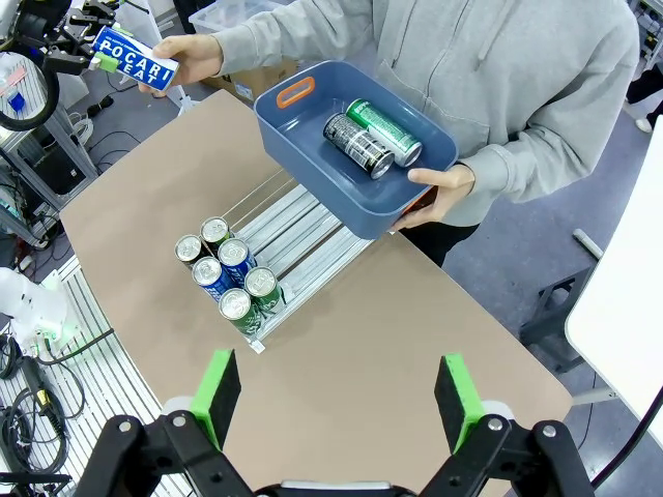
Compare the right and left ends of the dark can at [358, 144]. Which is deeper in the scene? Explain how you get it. Ends: right [387, 169]; left [329, 119]
Axis, left to right (right, down, forward): (0.66, 0.69, -0.29)
Result: Left.
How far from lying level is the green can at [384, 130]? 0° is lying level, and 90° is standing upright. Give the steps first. Ends: right [417, 158]; left [351, 103]
Axis, left to right (right, down, forward): (0.67, 0.70, -0.24)
Up: (-0.02, -0.43, -0.90)
Result: 6 degrees.
